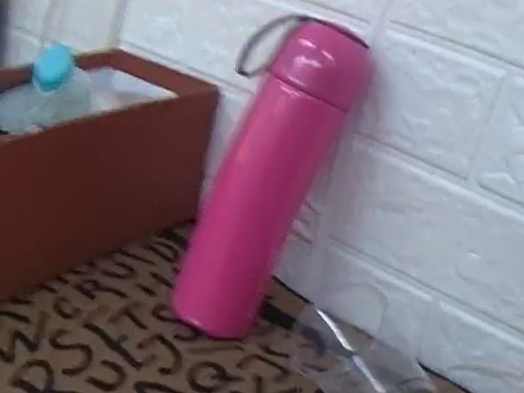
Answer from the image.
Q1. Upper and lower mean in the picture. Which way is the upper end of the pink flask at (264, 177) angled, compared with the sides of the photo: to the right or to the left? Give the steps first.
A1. Ends: upper (345, 30); lower (201, 332)
Result: right

